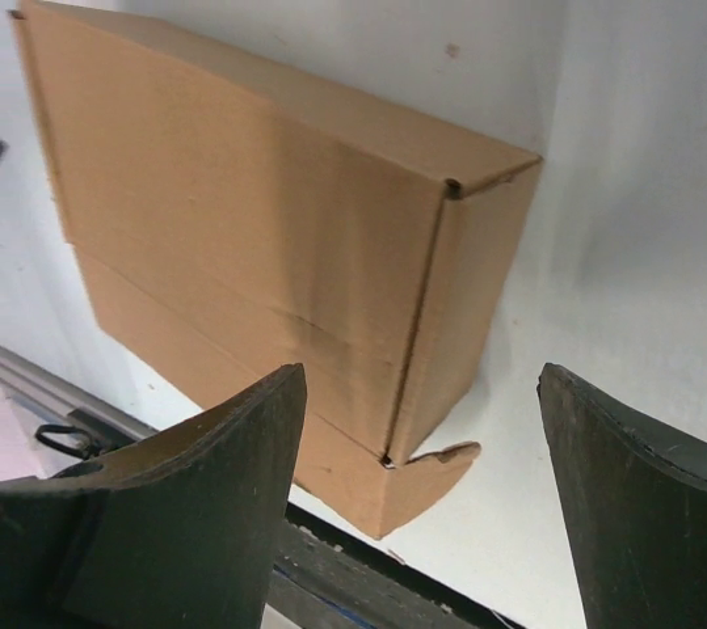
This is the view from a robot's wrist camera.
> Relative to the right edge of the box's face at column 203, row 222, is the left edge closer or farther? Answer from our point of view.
Farther
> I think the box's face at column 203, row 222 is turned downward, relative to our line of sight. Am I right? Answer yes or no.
Yes
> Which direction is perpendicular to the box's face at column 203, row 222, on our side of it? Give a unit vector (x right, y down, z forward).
x=-0.61, y=0.39, z=-0.69
